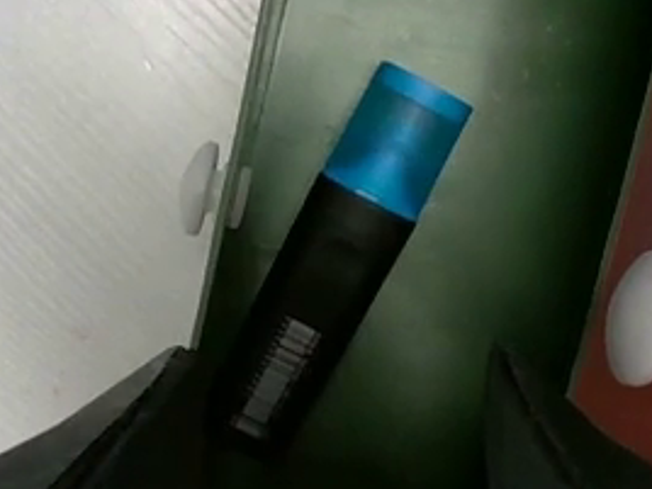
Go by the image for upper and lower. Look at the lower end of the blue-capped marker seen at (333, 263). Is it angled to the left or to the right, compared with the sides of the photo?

left

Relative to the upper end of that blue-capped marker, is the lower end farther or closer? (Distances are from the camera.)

farther

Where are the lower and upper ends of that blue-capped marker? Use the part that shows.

(235, 445) and (430, 83)

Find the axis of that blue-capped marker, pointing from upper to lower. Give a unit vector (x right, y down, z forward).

(-0.47, 0.87, 0.16)

